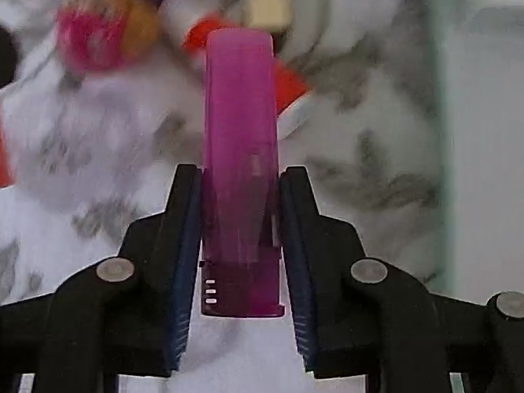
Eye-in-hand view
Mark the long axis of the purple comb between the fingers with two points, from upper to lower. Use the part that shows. (238, 28) and (243, 318)
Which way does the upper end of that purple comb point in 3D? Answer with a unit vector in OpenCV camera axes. [-0.03, -0.98, 0.18]
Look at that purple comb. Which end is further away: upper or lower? the upper end
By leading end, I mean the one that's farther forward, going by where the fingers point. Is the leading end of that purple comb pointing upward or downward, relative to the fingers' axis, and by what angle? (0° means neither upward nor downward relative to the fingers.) 48° upward
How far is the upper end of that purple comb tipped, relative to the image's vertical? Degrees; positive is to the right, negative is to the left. -1
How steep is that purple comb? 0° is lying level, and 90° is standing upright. 6°
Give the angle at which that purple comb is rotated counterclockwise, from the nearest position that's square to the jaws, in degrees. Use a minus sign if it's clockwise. 1
